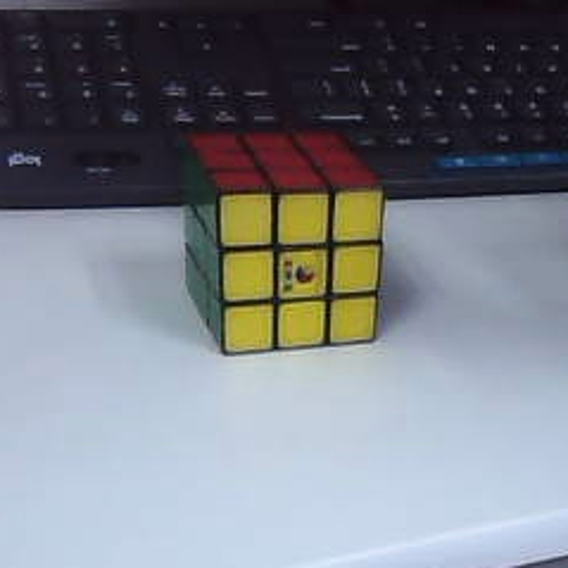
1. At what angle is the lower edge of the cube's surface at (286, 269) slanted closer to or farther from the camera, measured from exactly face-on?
24° farther
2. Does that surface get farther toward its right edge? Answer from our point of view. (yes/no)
yes
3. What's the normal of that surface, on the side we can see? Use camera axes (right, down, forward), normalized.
x=0.21, y=0.41, z=-0.89
